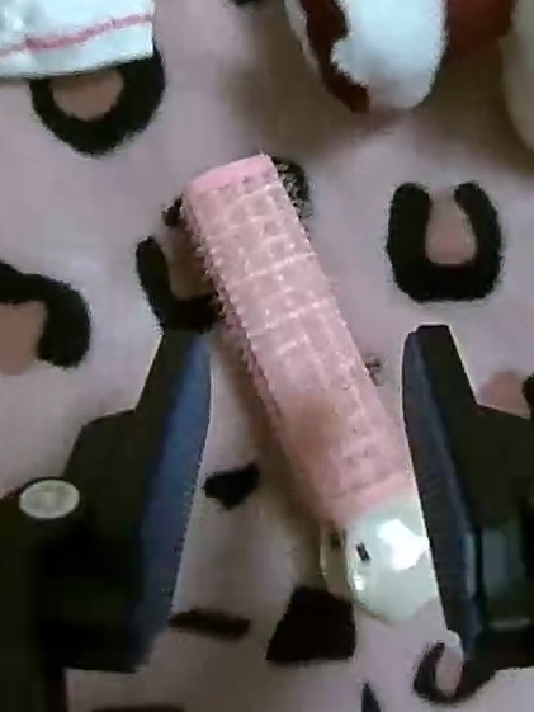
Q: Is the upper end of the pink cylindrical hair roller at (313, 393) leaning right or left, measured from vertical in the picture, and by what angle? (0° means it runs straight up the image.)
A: 22° left
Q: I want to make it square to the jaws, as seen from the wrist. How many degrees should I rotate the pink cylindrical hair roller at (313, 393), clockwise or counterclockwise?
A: turn it 24° clockwise
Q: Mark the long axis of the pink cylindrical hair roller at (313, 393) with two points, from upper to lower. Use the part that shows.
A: (226, 164) and (406, 618)
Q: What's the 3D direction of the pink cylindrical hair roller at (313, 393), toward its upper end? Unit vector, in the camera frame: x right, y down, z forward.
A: x=-0.36, y=-0.93, z=0.01
